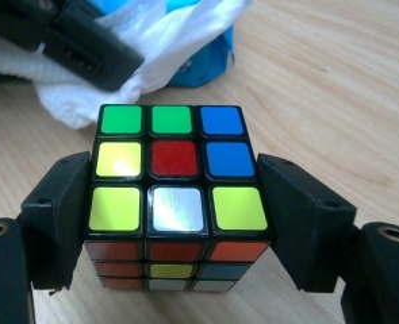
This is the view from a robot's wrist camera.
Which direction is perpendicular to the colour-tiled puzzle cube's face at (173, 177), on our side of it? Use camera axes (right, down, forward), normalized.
x=0.16, y=-0.57, z=-0.81

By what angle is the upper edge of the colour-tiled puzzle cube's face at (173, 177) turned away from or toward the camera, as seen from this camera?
Away from the camera by 32 degrees

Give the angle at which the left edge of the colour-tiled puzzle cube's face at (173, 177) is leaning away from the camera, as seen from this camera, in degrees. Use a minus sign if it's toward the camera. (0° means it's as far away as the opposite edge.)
-6

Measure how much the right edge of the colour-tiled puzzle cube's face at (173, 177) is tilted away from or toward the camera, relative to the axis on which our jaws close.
0 degrees

